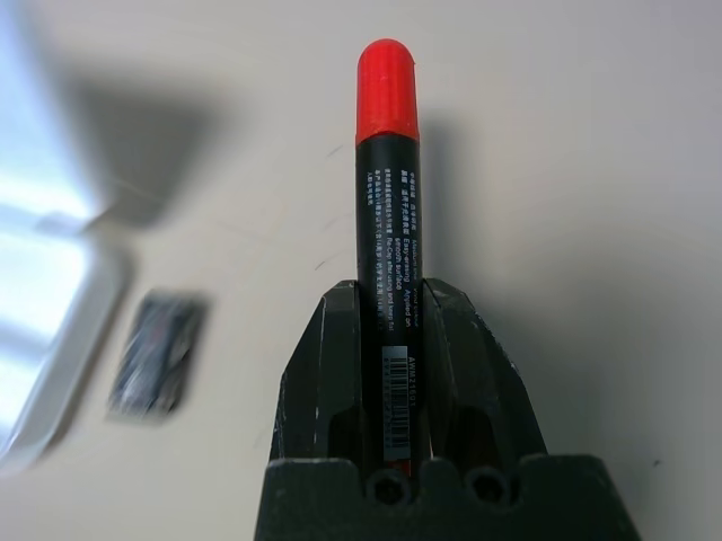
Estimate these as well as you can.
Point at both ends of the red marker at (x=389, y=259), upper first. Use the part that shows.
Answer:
(x=383, y=39) and (x=394, y=473)
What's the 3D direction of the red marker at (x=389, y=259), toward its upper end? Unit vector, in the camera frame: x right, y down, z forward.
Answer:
x=-0.01, y=-0.98, z=0.19
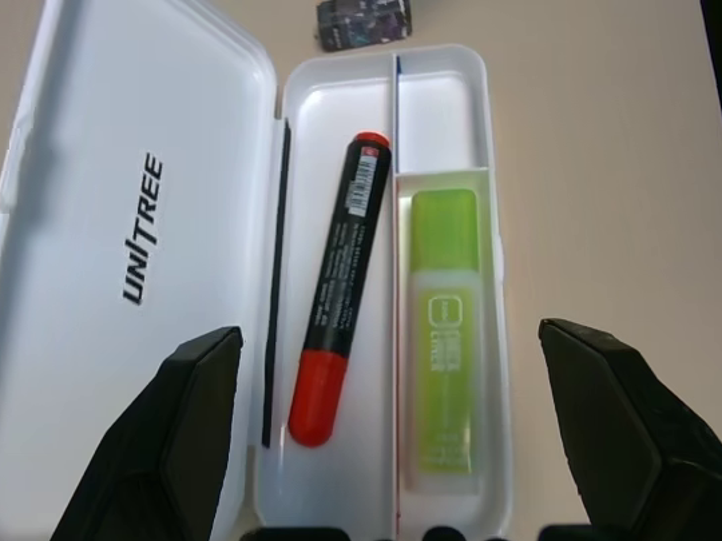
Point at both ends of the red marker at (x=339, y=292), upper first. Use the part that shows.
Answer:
(x=375, y=134) and (x=303, y=446)
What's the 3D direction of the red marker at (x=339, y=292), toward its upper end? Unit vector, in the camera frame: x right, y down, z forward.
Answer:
x=0.20, y=-0.91, z=0.36
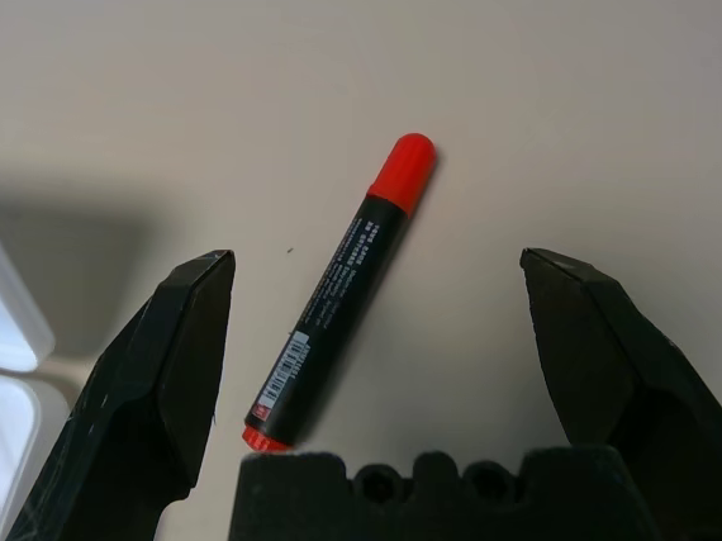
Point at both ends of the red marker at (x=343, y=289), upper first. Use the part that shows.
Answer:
(x=423, y=136) and (x=259, y=452)
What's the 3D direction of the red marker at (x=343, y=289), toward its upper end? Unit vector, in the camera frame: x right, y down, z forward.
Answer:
x=0.45, y=-0.86, z=0.23
